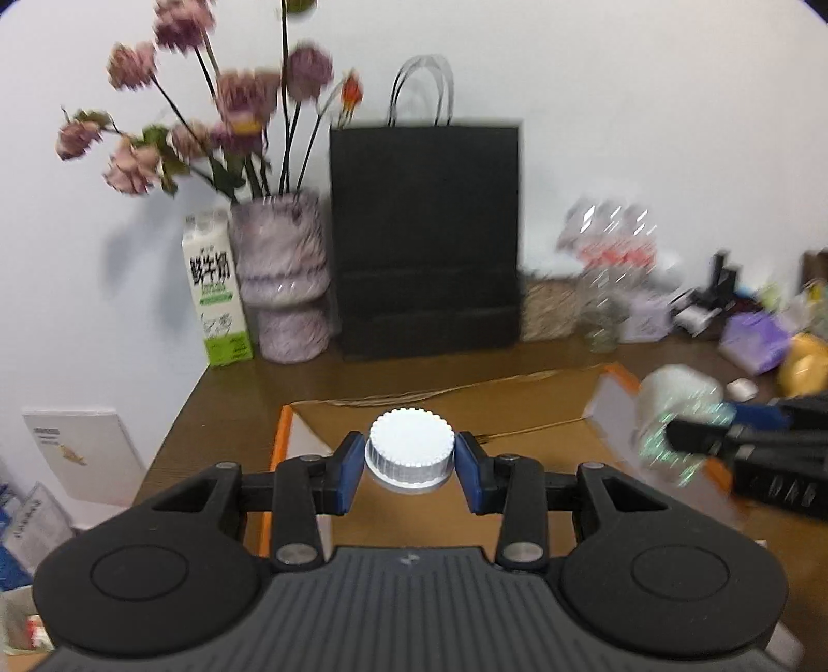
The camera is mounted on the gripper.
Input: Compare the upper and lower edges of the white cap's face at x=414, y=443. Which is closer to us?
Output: lower
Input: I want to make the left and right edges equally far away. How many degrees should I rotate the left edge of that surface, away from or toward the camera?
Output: turn it 3 degrees away from the camera
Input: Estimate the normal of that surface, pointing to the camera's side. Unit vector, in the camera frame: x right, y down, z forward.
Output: x=0.03, y=-0.86, z=-0.50
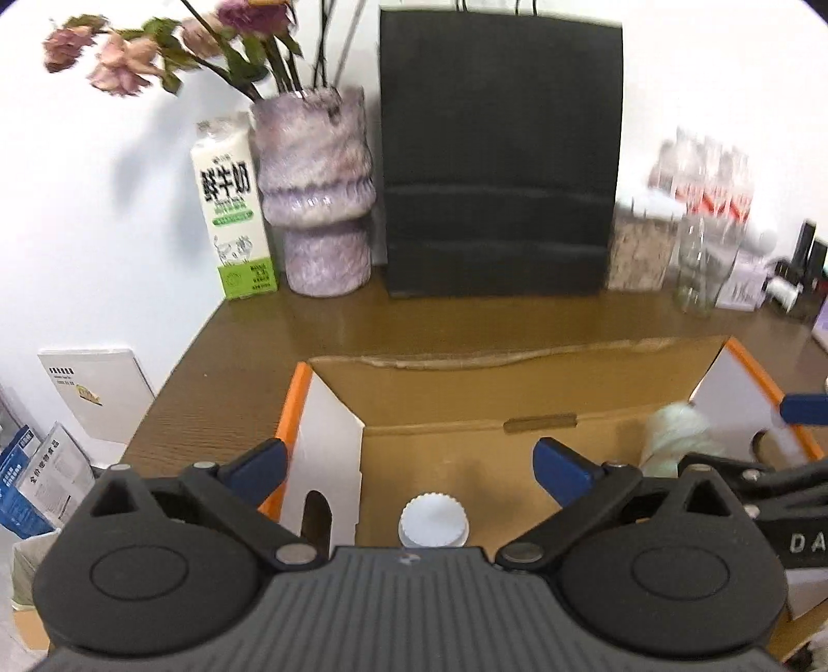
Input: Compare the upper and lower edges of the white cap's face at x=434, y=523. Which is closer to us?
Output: lower
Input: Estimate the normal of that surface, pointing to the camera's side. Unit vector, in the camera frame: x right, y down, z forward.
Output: x=-0.05, y=-0.82, z=-0.57
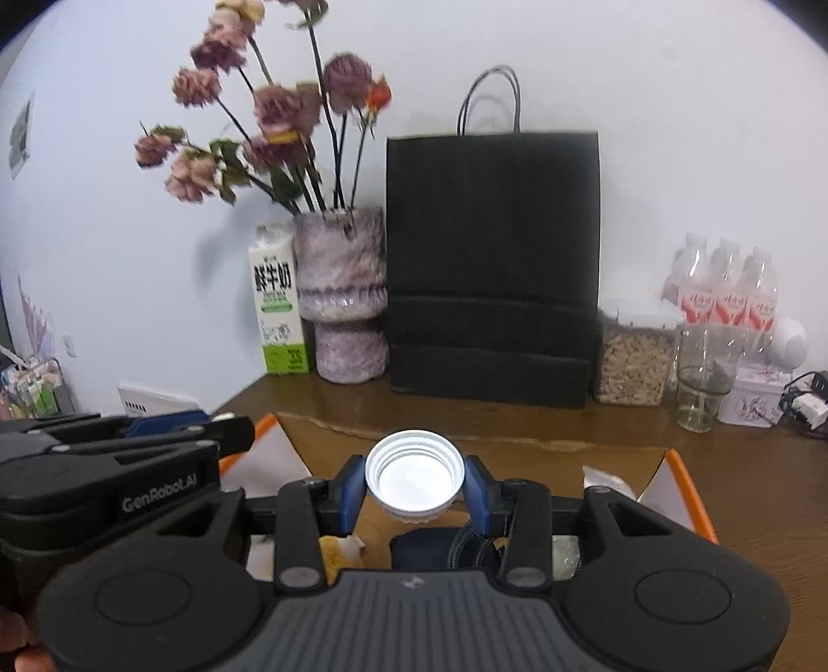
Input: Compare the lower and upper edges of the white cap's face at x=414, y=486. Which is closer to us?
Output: lower
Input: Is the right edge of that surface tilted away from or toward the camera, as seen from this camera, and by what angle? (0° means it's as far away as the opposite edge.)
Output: 2 degrees toward
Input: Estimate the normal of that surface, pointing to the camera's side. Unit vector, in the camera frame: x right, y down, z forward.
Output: x=-0.03, y=-0.73, z=-0.69
